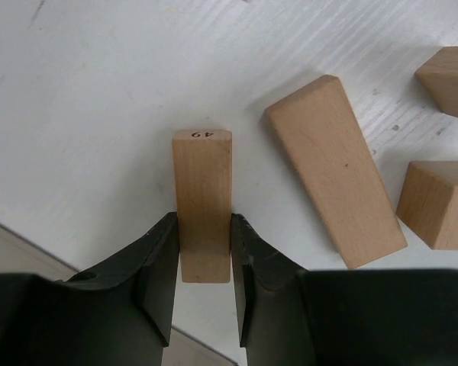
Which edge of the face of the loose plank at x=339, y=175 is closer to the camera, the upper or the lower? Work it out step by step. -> Normal (right, down, forward): x=0.01, y=0.39, z=-0.92
Result: upper
